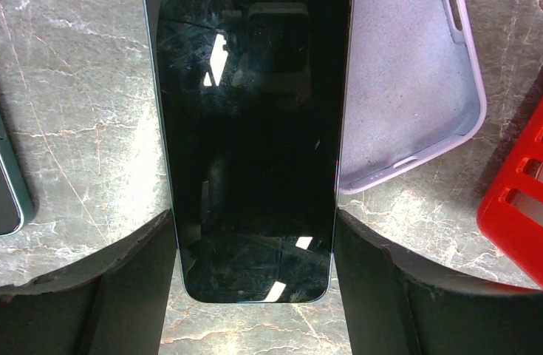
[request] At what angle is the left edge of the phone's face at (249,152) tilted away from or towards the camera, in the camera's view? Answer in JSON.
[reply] {"direction": "none", "degrees": 0}
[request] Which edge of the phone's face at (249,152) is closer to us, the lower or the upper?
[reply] Upper.
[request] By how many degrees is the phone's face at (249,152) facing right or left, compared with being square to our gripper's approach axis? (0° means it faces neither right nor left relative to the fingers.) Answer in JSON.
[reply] {"direction": "right", "degrees": 2}
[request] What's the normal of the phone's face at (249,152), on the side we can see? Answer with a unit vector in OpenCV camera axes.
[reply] x=0.06, y=0.36, z=-0.93
